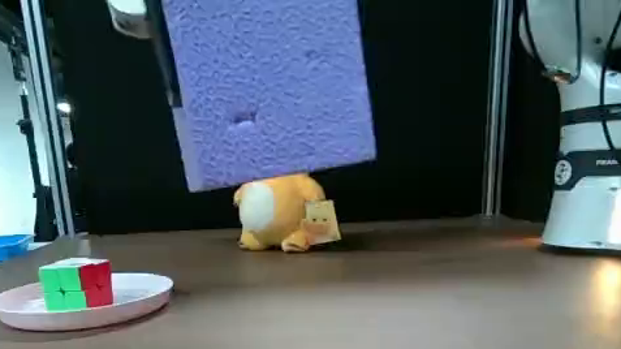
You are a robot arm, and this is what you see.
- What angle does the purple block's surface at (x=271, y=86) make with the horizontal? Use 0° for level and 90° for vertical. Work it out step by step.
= Normal (right, down, forward): x=0.04, y=-0.26, z=-0.96
Up: x=-0.04, y=-1.00, z=0.00
Result: 75 degrees
